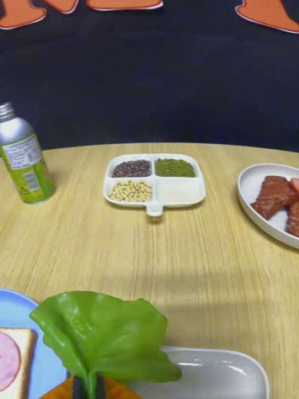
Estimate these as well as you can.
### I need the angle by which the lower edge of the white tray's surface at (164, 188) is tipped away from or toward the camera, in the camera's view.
53° toward.

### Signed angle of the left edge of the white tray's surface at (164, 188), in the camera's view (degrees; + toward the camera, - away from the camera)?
-4

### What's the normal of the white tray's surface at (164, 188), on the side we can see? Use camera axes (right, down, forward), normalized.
[-0.07, -0.77, -0.64]

